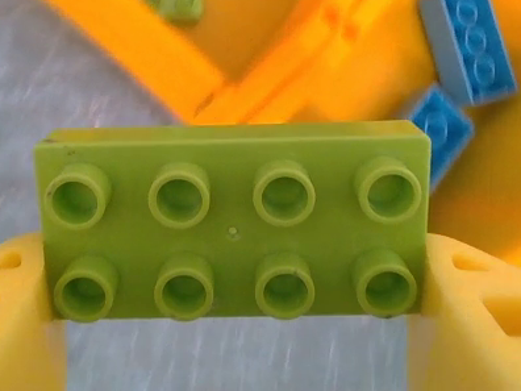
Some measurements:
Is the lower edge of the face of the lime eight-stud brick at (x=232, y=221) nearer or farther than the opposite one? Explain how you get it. Normal (right, down, forward): x=0.04, y=0.35, z=-0.94
Result: farther
